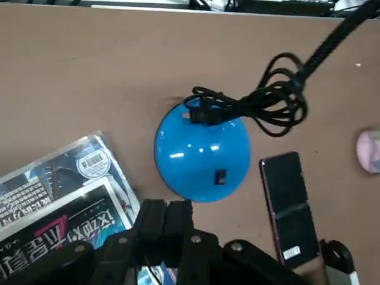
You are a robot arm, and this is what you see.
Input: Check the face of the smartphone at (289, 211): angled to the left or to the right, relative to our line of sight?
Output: Right.
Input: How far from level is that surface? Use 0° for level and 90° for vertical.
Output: 1°.
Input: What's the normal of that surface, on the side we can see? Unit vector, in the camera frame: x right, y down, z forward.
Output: x=0.38, y=-0.10, z=-0.92
